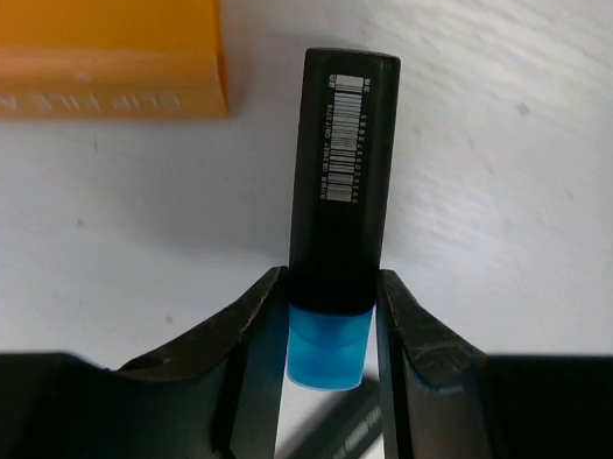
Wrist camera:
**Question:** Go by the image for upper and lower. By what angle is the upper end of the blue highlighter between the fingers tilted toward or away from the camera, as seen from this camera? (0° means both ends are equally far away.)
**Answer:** 17° toward

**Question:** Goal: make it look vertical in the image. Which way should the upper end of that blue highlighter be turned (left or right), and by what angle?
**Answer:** turn it 4° left

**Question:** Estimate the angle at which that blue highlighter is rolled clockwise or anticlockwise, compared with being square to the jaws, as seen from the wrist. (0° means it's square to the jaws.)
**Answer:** 6° clockwise

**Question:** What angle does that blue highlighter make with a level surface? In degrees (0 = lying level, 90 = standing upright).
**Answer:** 8°

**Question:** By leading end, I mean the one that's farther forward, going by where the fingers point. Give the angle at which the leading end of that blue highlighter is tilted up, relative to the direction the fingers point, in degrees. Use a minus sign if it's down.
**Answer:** 55

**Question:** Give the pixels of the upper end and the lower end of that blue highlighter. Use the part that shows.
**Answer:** [352, 50] and [325, 390]

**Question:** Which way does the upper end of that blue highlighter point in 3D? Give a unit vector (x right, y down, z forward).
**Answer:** [0.06, -0.96, -0.28]

